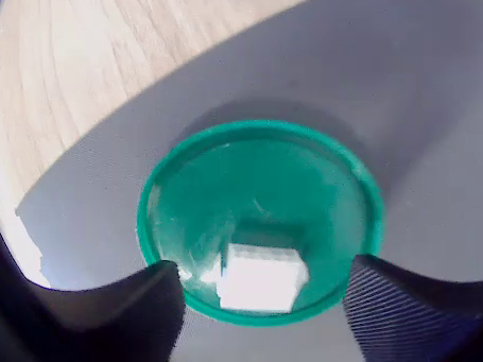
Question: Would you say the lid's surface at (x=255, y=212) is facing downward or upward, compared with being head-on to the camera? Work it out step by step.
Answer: Normal (right, down, forward): (0.00, 0.29, -0.96)
Result: Down.

